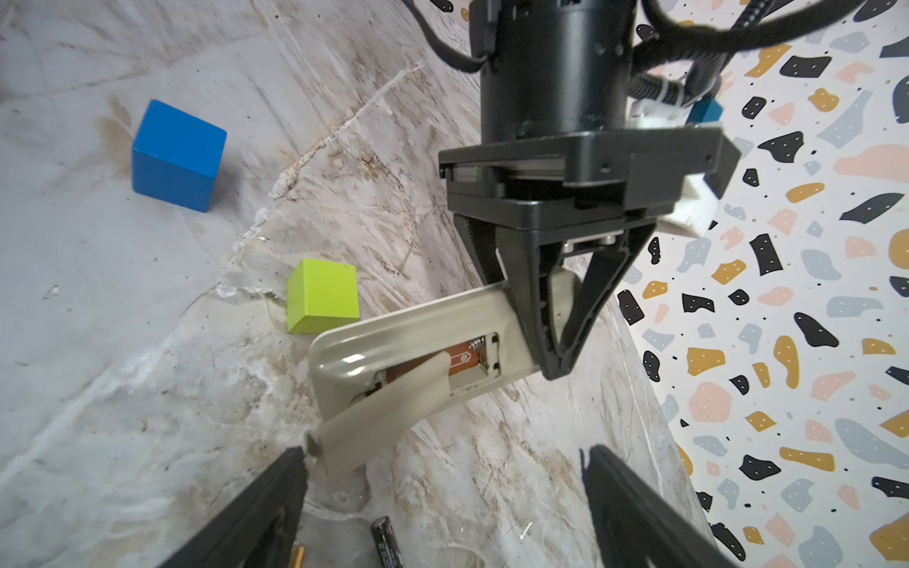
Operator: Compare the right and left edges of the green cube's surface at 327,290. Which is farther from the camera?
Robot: right
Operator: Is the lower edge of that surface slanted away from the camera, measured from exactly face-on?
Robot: no
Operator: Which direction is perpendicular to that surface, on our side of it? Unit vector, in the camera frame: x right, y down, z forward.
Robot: x=0.67, y=-0.37, z=-0.65
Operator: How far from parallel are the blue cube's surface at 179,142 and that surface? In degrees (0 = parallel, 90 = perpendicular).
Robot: 2 degrees
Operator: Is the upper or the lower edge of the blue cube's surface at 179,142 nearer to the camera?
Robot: lower
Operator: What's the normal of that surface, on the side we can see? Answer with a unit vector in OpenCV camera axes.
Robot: x=0.65, y=-0.35, z=-0.68
